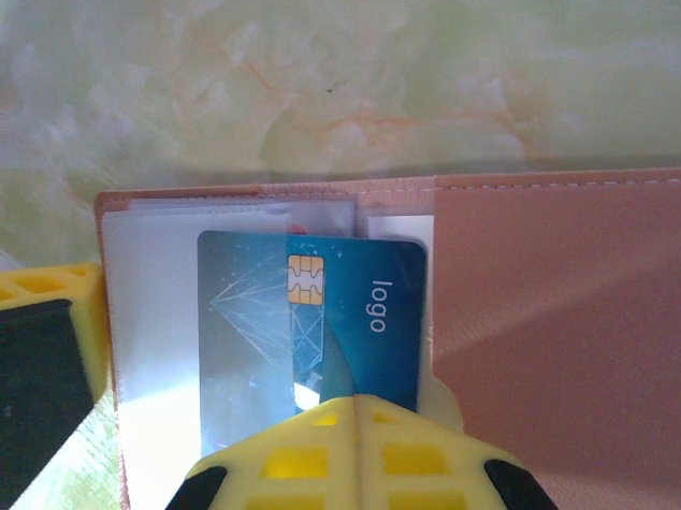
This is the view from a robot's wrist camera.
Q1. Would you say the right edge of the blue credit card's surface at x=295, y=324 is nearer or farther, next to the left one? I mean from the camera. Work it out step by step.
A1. Normal (right, down, forward): x=-0.36, y=0.12, z=-0.92
Result: Nearer

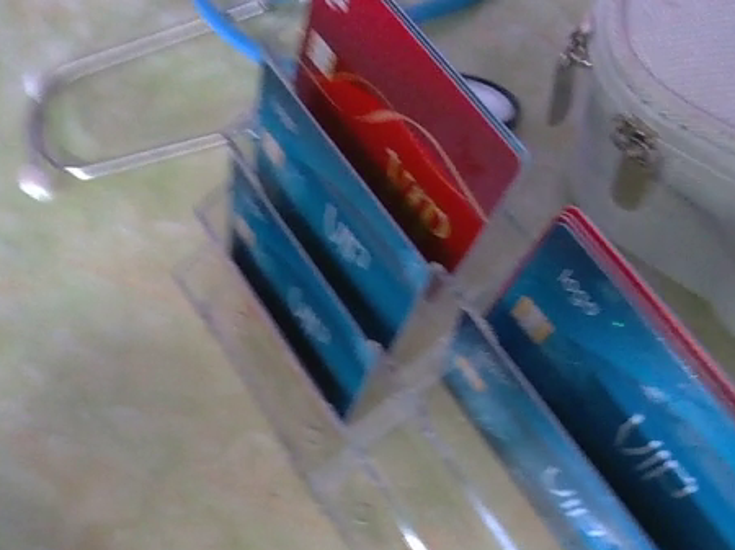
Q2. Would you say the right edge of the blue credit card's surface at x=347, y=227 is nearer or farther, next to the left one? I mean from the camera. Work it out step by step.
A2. Normal (right, down, forward): x=-0.79, y=0.30, z=-0.53
Result: Nearer

